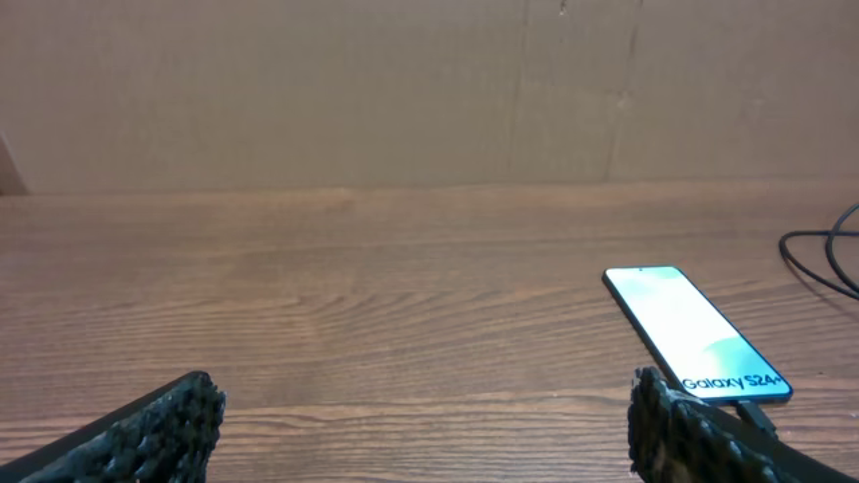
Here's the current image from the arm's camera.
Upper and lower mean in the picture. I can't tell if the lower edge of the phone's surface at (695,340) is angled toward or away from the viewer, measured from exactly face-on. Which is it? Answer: Toward the viewer
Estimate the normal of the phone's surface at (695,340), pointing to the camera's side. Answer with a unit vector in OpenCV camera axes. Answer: (-0.03, -0.86, -0.50)
